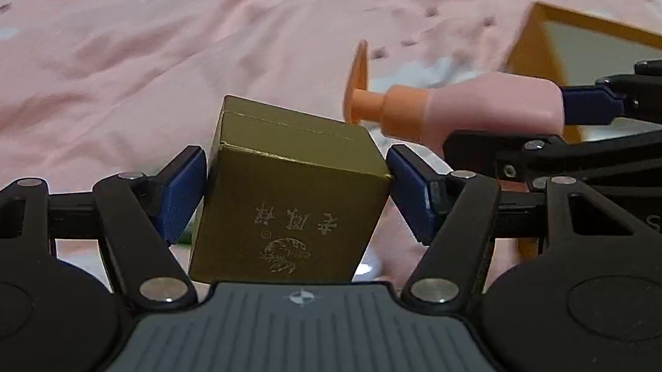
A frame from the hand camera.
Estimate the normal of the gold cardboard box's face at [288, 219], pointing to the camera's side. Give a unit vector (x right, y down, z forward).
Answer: [0.11, 0.49, -0.86]
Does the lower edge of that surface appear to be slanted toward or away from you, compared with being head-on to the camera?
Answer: away
